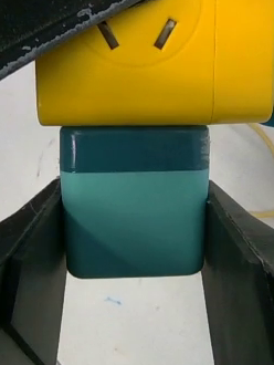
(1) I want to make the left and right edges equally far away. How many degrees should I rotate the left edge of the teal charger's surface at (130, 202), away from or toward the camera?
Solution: Turn it 2 degrees away from the camera.
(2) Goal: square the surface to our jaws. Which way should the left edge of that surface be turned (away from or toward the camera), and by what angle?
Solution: Turn it 3 degrees away from the camera.
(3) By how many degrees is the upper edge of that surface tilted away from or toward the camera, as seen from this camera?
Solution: 20 degrees toward the camera.
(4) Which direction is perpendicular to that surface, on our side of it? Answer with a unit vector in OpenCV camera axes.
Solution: (0.05, 0.30, -0.95)
